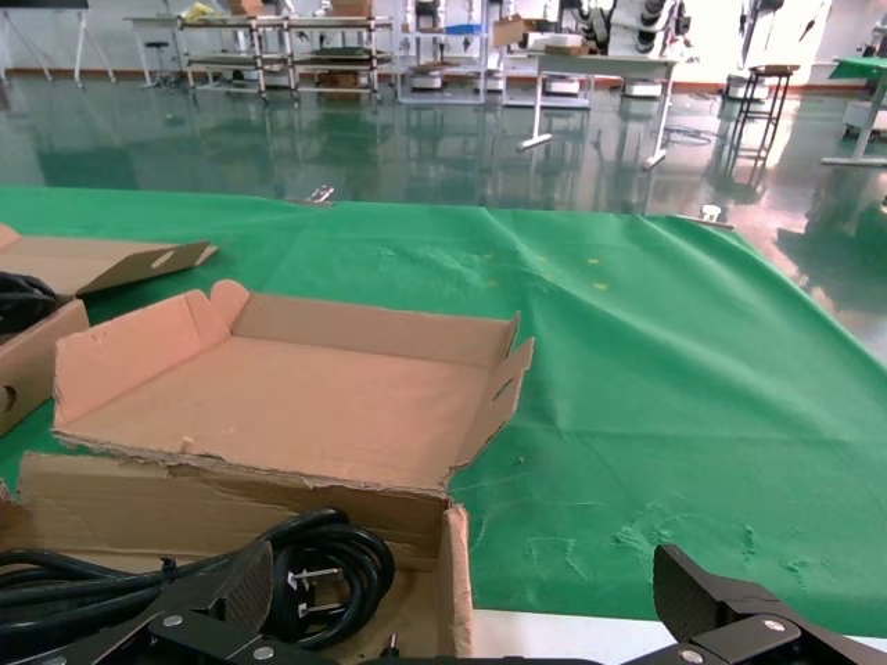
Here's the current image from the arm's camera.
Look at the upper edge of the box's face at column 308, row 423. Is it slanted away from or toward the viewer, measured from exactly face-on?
away
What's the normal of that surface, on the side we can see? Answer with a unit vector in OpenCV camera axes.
(0.04, -0.94, -0.34)
